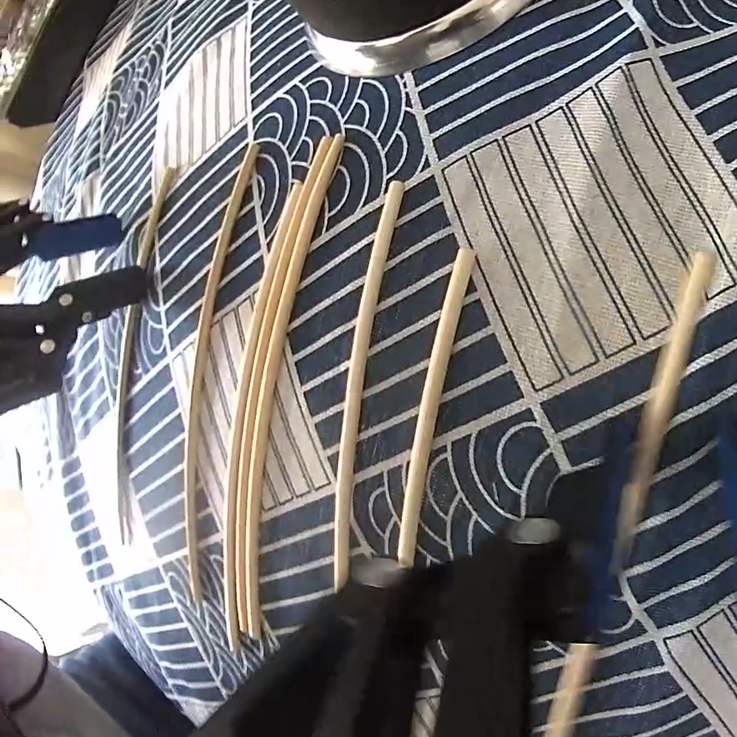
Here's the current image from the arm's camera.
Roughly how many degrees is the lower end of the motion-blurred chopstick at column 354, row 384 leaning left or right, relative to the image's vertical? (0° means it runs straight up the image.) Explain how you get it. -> Ends: lower column 342, row 590; upper column 399, row 181
Result: 8 deg left
